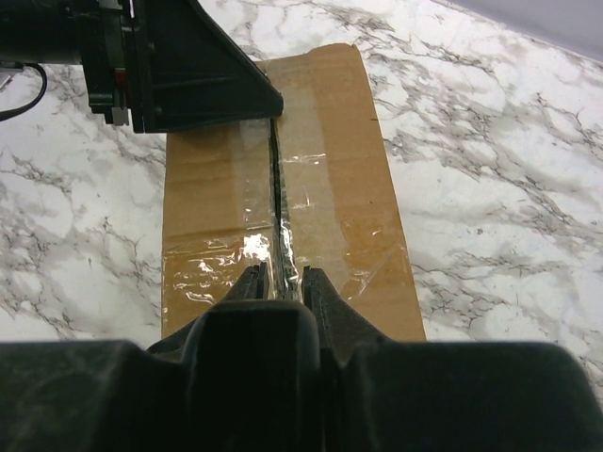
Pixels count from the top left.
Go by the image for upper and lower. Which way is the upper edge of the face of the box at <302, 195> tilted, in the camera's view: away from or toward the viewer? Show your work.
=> Normal (right, down, forward): [-0.03, -0.26, -0.96]
Result: away
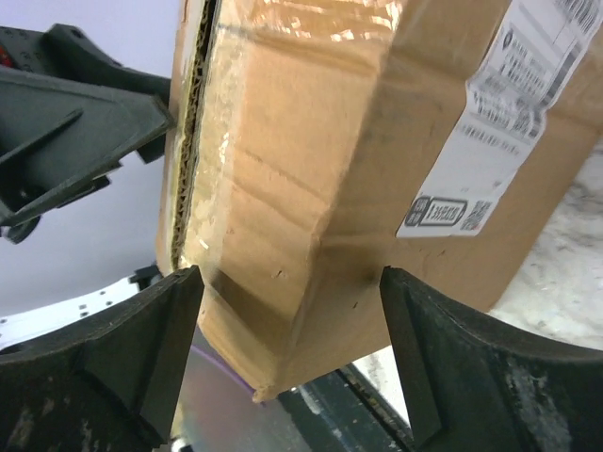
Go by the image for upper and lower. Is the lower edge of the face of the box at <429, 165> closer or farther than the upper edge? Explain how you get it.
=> Normal (right, down, forward): [0.57, 0.49, -0.66]
Result: farther
